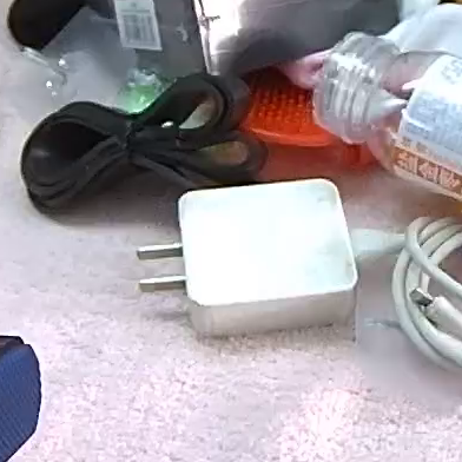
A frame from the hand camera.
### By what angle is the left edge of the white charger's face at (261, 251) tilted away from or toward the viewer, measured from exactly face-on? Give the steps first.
Normal (right, down, forward): (-0.03, -0.49, -0.87)
Result: 0°.

